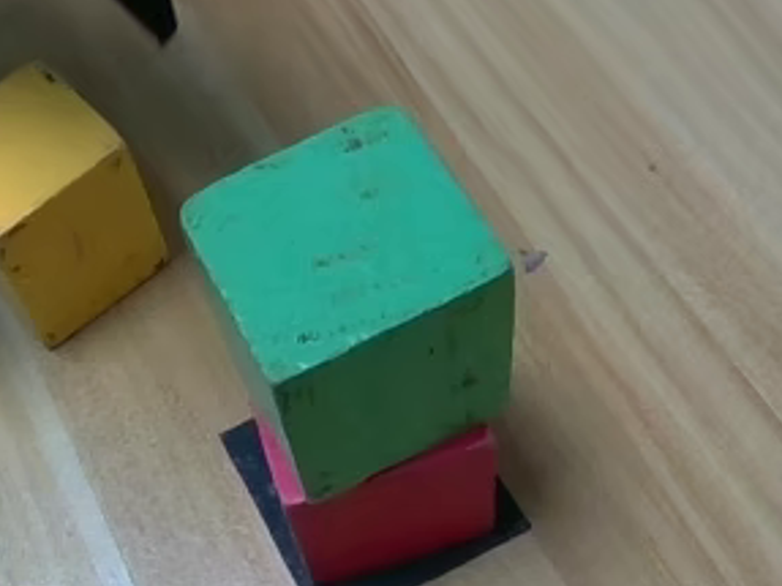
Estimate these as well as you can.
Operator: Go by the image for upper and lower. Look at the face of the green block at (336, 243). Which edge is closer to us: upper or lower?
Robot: the lower edge
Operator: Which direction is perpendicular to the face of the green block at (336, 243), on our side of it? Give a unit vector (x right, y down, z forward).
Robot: x=-0.10, y=-0.62, z=-0.78
